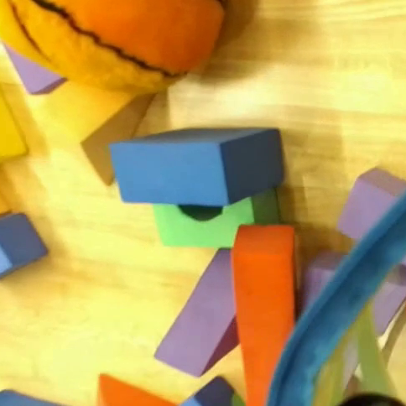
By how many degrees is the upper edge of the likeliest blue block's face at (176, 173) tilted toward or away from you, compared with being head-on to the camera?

14° toward

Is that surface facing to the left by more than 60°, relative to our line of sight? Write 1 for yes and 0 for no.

0

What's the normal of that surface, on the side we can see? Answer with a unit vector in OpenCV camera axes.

x=-0.56, y=0.23, z=-0.80

